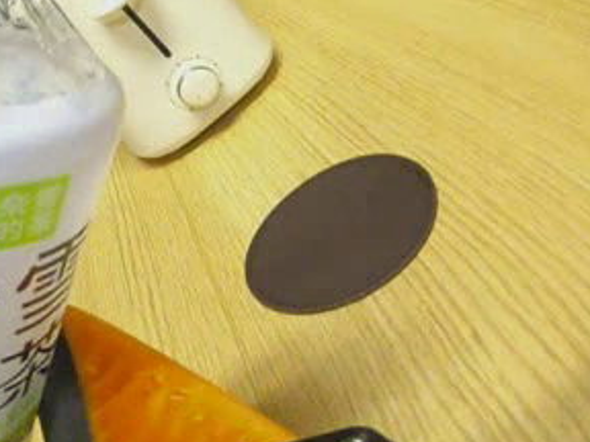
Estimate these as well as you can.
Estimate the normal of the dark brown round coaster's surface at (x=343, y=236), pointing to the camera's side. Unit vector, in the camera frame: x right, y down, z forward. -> x=-0.41, y=-0.56, z=-0.72
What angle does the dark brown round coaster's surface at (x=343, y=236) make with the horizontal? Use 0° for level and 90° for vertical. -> 1 degree
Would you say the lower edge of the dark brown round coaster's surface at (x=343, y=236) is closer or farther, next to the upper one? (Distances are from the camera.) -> closer
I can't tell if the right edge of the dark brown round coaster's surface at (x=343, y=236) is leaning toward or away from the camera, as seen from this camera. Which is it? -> toward the camera
